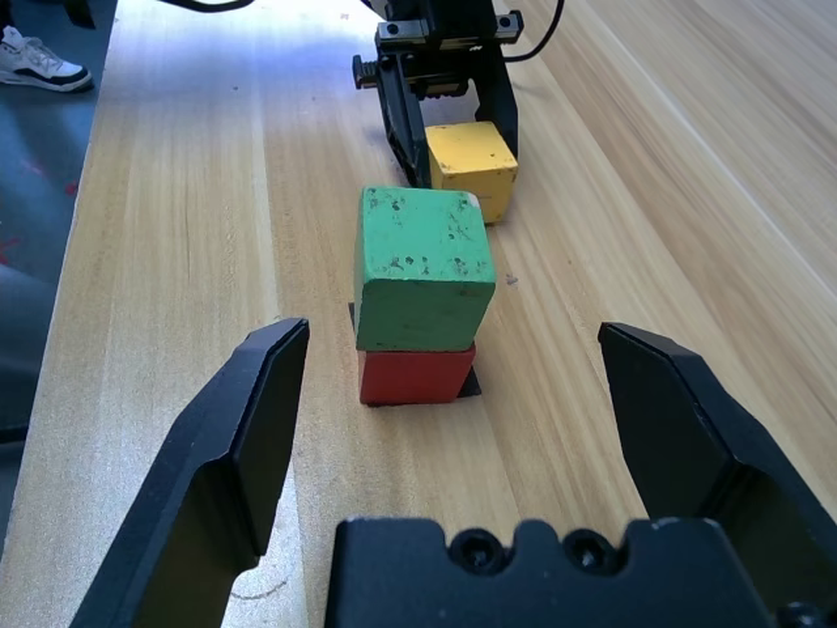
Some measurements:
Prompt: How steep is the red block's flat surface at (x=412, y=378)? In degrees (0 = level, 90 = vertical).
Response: 89 degrees

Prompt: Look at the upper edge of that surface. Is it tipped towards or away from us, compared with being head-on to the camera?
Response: towards

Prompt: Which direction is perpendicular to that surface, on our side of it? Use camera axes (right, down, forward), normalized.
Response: [0.10, 0.80, -0.59]

